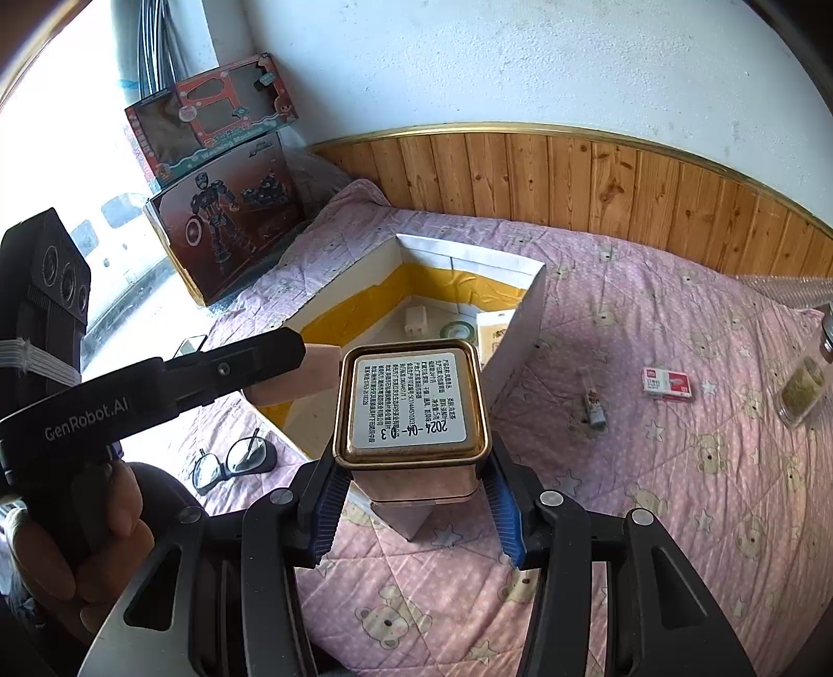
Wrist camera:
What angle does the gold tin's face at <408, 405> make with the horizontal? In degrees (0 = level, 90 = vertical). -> 8°
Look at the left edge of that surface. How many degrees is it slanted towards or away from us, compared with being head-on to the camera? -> away by 8°
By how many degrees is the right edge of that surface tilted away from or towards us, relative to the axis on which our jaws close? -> towards by 6°
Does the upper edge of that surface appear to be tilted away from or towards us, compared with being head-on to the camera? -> away
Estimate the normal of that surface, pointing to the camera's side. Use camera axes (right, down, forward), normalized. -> (-0.10, -0.64, -0.76)
